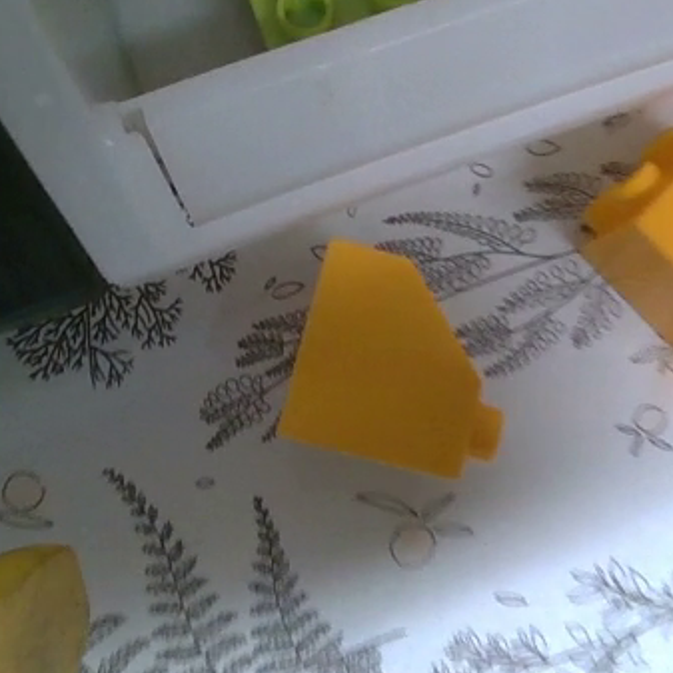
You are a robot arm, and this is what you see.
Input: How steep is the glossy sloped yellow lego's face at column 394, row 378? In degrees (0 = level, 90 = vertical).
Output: 3°
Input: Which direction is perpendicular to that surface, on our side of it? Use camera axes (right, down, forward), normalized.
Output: (-0.06, -0.02, -1.00)
